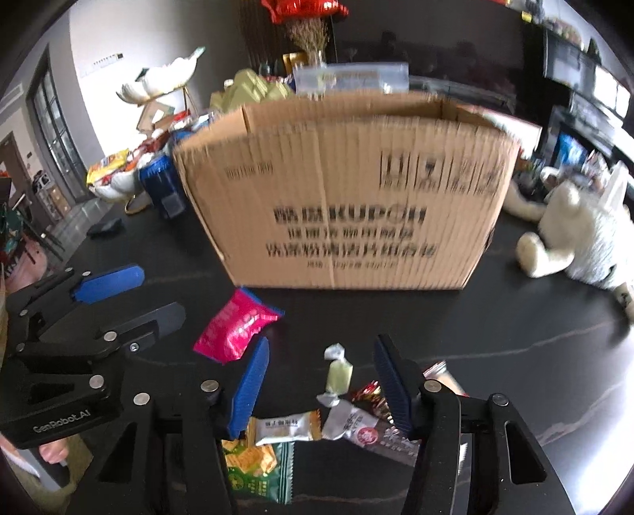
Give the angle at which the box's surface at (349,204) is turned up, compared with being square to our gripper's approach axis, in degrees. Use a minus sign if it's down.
-36
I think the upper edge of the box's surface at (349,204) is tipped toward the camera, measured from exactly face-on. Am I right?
yes
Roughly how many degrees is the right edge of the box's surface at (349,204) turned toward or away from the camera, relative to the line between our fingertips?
6° toward
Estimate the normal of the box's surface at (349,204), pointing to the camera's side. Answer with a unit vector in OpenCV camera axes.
[-0.11, 0.73, -0.67]
